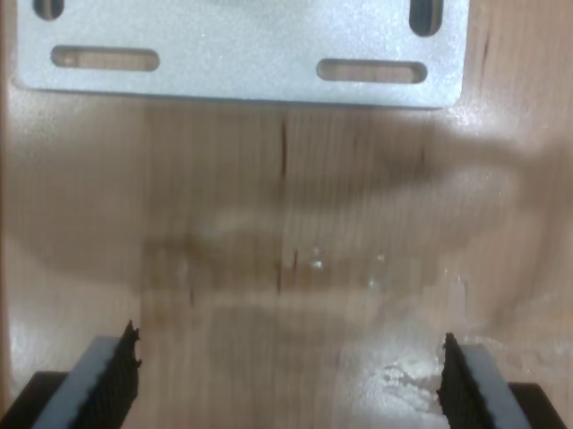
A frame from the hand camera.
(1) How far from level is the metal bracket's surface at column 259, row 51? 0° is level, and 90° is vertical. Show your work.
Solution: Normal (right, down, forward): x=-0.02, y=0.18, z=-0.98
Up: x=-0.01, y=0.18, z=-0.98
Result: 1°.
